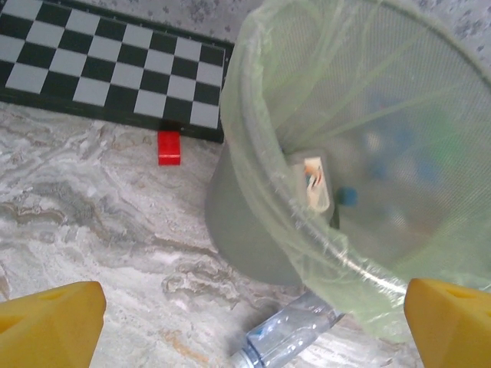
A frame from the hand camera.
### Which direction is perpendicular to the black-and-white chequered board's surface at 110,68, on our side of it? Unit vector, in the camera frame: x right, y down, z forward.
[0.28, -0.35, -0.89]

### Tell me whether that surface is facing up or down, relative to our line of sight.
Up.

